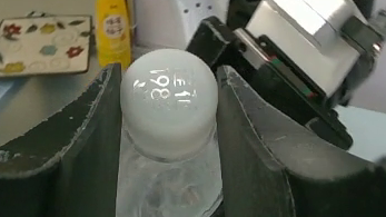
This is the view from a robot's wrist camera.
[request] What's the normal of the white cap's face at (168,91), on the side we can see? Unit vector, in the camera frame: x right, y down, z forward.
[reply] (0.05, -0.29, -0.96)
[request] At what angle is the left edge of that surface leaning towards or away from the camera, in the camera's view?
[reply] 0 degrees.
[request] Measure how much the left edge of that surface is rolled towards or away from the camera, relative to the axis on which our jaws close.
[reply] Towards the camera by 1 degree.
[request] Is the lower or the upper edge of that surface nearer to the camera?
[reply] The lower edge.
